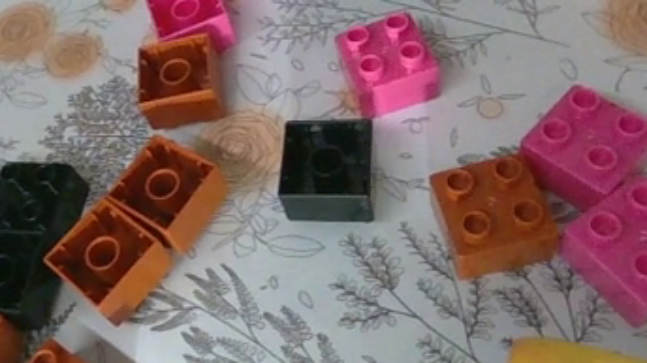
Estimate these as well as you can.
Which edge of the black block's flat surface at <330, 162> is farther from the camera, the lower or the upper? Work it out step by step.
Normal (right, down, forward): [-0.12, -0.41, -0.90]
Result: Upper
